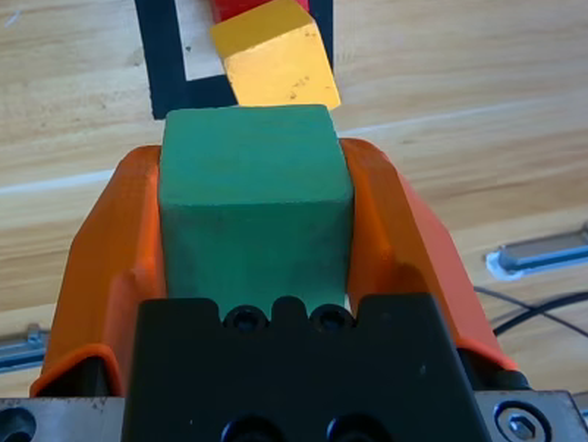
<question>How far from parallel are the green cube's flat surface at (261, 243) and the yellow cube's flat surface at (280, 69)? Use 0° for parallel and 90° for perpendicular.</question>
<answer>8°</answer>
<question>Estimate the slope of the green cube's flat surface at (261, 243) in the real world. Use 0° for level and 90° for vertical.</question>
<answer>8°</answer>
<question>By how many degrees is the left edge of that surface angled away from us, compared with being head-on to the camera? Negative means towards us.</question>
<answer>-5</answer>
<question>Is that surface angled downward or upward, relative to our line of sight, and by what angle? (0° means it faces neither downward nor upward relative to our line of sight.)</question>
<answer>38° downward</answer>
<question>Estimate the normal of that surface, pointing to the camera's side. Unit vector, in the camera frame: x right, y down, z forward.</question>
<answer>x=0.11, y=0.59, z=-0.80</answer>
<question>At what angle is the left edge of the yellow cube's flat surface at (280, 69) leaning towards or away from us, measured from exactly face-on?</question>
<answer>14° towards us</answer>
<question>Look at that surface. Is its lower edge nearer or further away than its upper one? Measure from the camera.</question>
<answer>further away</answer>
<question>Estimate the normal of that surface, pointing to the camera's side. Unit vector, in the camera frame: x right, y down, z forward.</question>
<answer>x=0.24, y=0.60, z=-0.76</answer>
